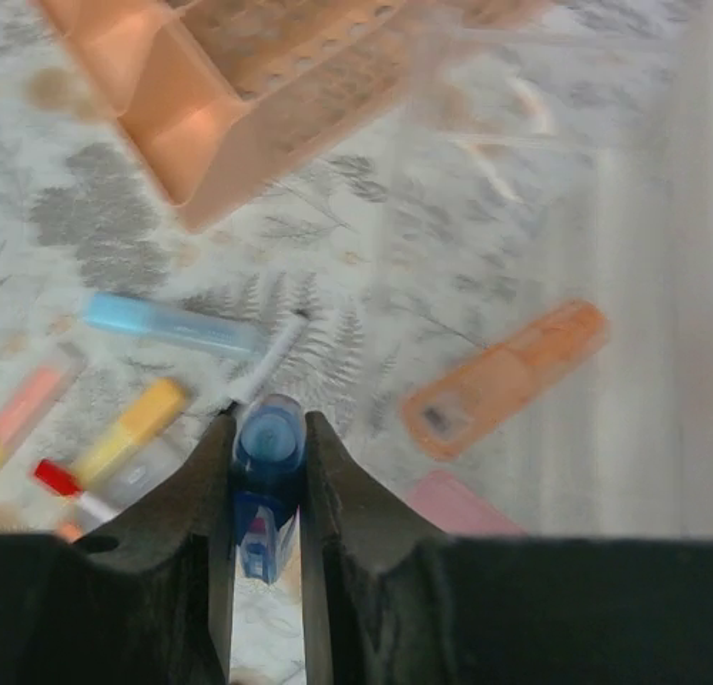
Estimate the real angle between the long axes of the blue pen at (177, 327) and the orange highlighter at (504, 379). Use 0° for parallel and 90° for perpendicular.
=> 48°
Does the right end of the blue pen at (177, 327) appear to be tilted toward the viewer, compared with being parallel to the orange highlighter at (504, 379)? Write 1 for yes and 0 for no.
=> 1
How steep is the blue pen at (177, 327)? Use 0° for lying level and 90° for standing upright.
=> 4°
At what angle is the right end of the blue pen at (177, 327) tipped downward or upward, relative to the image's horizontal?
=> 14° downward
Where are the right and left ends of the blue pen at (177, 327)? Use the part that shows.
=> (264, 348) and (86, 305)
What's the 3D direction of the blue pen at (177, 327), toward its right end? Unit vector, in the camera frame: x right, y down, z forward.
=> [0.97, 0.23, 0.03]
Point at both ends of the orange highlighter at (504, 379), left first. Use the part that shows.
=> (415, 440) and (600, 311)
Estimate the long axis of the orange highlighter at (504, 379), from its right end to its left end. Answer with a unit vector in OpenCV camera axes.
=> [-0.81, 0.55, -0.18]
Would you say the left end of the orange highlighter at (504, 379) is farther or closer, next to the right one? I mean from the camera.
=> Closer
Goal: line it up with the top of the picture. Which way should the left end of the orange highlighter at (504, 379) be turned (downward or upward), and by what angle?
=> Turn it 35° upward
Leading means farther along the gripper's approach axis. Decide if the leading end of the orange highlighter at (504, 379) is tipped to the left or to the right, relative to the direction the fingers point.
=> To the right
